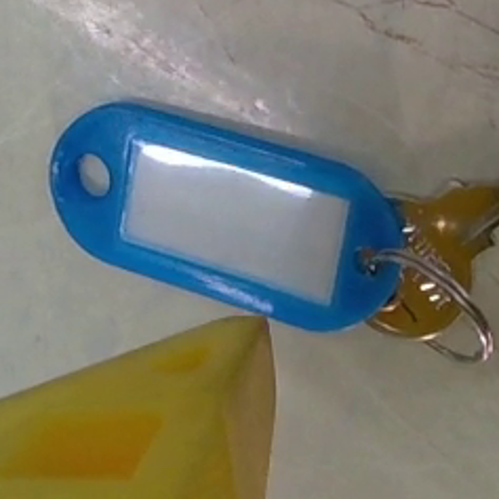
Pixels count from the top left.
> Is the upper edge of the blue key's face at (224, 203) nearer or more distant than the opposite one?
Nearer.
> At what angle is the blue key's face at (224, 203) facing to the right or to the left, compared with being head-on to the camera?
26° left.
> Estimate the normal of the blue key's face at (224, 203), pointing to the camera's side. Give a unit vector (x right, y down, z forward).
[-0.37, 0.44, -0.82]
